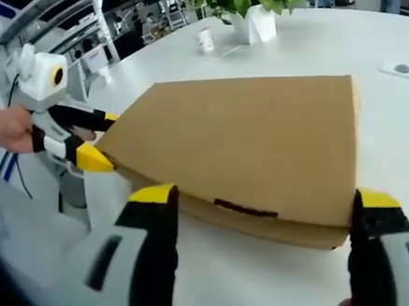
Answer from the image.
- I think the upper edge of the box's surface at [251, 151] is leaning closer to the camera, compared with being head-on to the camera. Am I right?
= No
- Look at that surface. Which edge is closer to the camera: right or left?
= Right
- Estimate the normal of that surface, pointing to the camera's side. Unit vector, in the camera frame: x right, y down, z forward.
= [-0.40, -0.64, -0.66]
